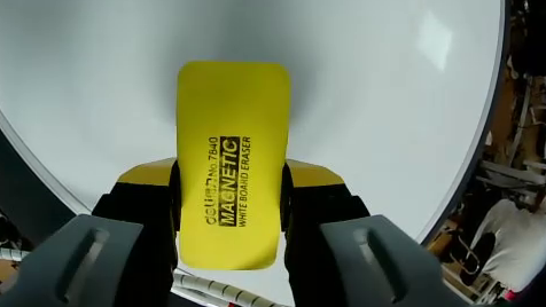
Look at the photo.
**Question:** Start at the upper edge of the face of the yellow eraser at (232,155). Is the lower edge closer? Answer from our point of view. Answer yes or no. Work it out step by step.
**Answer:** Normal (right, down, forward): [0.20, 0.15, -0.97]
Result: No

